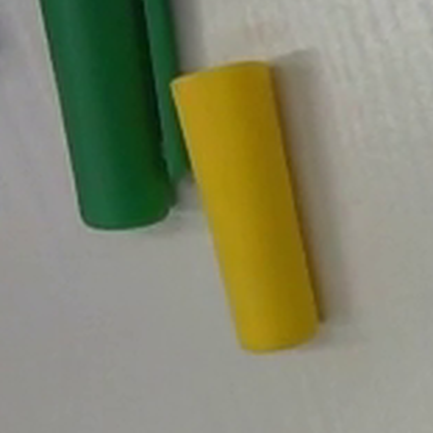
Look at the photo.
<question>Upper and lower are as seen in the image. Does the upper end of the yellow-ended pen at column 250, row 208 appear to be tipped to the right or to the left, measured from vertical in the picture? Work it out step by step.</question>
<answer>Ends: upper column 215, row 64; lower column 284, row 348
Result: left</answer>
